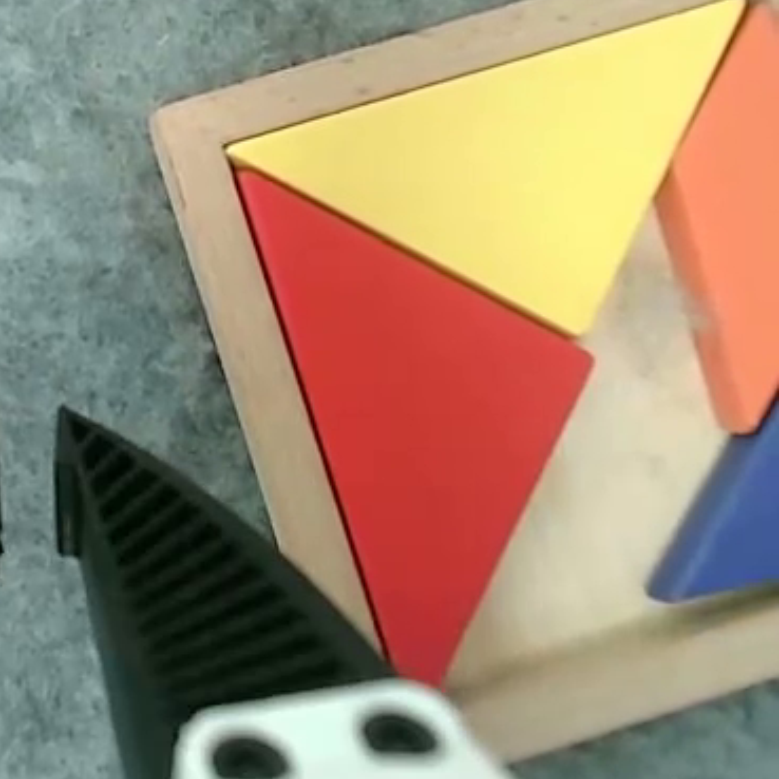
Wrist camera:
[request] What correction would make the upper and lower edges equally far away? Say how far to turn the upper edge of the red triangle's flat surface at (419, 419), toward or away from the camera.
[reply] turn it toward the camera by 1°
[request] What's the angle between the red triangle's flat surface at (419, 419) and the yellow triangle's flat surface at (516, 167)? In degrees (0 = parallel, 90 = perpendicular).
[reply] 1°
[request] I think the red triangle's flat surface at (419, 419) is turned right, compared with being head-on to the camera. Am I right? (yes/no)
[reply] yes
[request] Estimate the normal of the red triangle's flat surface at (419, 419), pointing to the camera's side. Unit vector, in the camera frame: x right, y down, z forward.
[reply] x=0.29, y=-0.04, z=-0.96
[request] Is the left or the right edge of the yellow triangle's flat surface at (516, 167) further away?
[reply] the right edge
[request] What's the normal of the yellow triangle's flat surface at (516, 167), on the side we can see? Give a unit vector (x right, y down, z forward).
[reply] x=0.29, y=-0.06, z=-0.95
